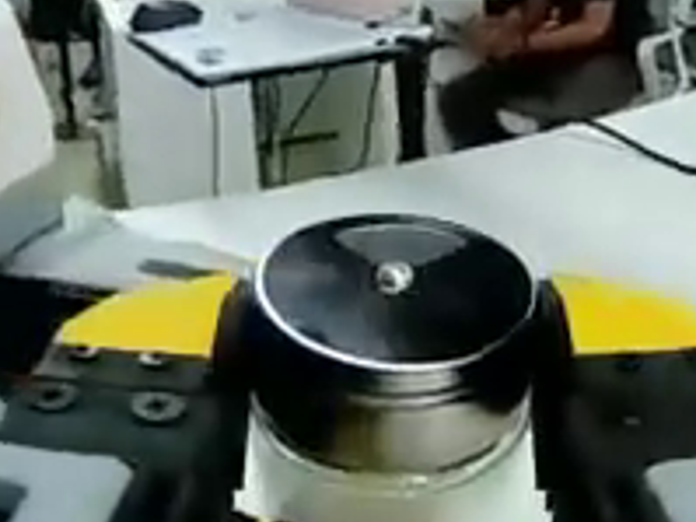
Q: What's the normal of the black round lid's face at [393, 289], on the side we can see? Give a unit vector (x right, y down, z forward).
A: x=0.03, y=-0.79, z=-0.62
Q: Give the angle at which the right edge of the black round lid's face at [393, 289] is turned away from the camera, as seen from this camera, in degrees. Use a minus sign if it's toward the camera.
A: 5
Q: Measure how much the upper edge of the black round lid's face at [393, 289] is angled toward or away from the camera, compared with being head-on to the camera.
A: 50° away
